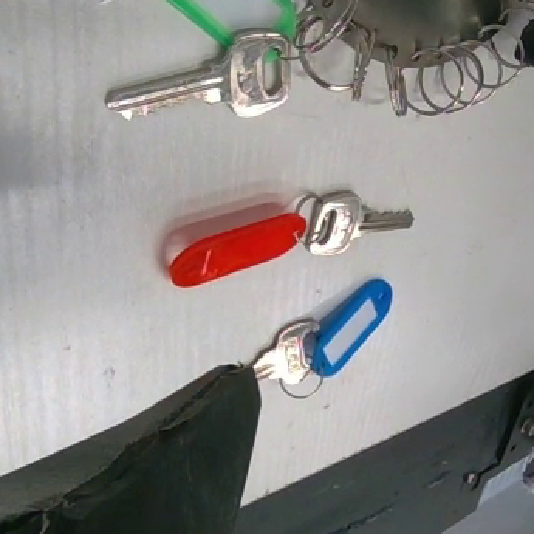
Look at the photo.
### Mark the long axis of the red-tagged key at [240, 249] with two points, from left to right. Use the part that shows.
[169, 274] and [308, 225]

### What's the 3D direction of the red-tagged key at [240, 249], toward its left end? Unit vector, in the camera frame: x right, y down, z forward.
[-0.84, 0.32, -0.43]

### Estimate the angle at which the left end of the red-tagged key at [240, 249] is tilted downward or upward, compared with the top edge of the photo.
19 degrees downward

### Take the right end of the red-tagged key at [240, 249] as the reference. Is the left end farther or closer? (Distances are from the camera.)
Closer

